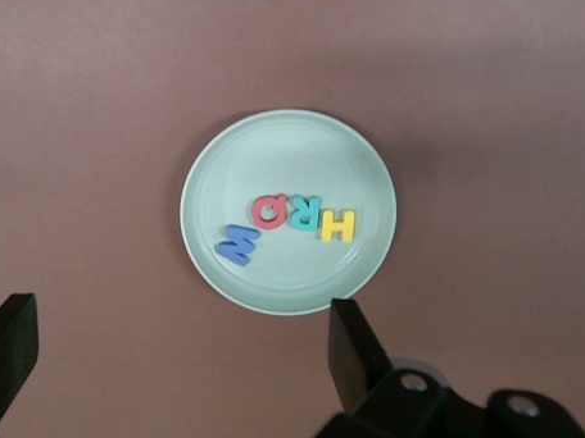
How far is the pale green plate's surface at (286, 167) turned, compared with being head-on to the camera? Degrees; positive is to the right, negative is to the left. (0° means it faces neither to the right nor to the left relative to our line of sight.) 6
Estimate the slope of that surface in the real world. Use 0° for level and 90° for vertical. 1°.
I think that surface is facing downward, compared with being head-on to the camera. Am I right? Yes.
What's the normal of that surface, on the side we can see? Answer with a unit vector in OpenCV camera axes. x=0.11, y=0.32, z=-0.94
